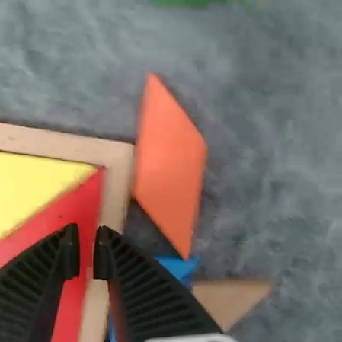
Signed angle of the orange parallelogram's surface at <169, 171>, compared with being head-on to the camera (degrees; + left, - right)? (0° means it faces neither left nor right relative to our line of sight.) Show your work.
Normal (right, down, forward): (0.24, 0.04, -0.97)
Result: -14
